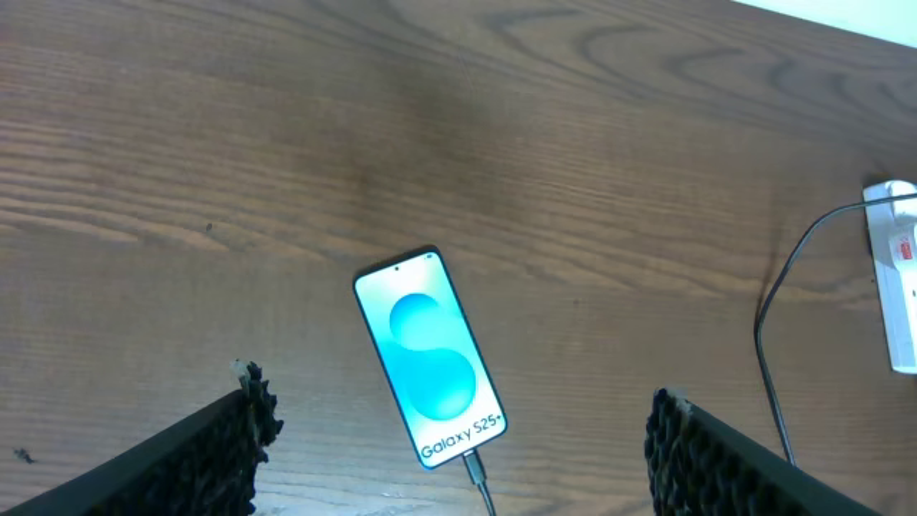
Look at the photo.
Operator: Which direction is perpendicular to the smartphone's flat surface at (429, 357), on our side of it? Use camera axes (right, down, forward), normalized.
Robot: [0.19, -0.18, -0.97]
